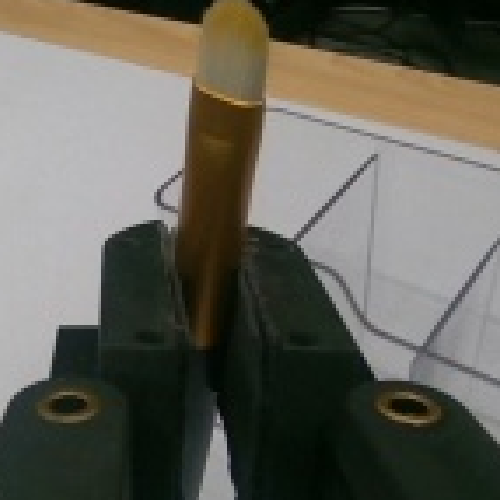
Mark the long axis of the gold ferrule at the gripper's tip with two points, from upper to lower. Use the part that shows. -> [229, 88] and [202, 348]
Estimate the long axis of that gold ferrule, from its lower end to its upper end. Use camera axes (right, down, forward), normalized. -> x=0.11, y=-0.93, z=-0.36
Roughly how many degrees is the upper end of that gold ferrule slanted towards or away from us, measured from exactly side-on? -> 19 deg towards us.
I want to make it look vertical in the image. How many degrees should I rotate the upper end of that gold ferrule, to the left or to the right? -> Turn it 6 deg to the left.
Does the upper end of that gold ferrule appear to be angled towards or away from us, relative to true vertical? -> Away from us.
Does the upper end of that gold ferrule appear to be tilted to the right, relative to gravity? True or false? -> True.
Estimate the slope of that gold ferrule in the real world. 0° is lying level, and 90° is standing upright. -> 68 deg.
